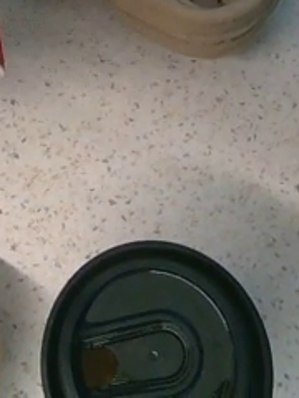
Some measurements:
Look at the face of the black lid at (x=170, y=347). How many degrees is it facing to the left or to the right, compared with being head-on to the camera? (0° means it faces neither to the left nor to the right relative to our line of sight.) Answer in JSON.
{"direction": "left", "degrees": 2}
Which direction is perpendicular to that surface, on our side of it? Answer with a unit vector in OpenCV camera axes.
(-0.06, -0.29, -0.96)
